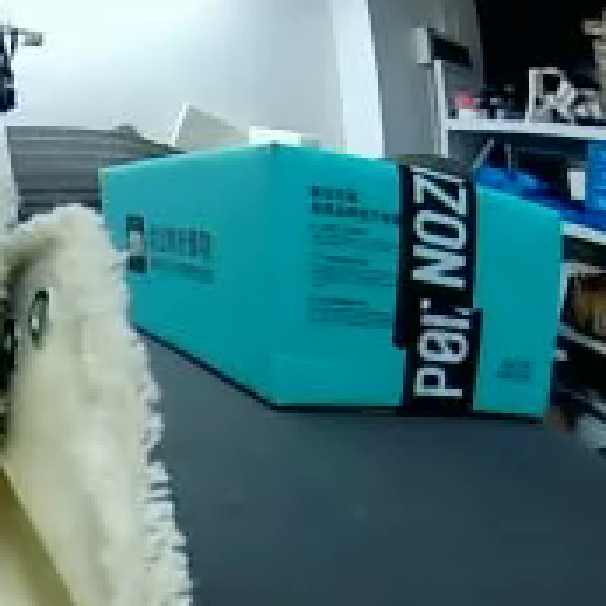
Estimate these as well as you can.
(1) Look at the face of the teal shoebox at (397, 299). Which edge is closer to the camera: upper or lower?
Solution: The upper edge.
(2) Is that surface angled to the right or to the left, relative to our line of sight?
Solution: To the right.
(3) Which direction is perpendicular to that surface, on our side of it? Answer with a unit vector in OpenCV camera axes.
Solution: x=0.48, y=0.15, z=-0.86
